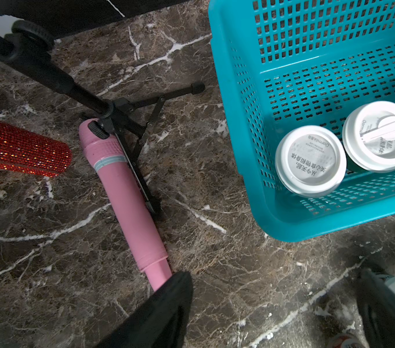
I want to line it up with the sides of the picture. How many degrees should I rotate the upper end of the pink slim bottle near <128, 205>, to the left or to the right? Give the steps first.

Ends: upper <91, 119>; lower <163, 285>
Result: Turn it right by 23 degrees

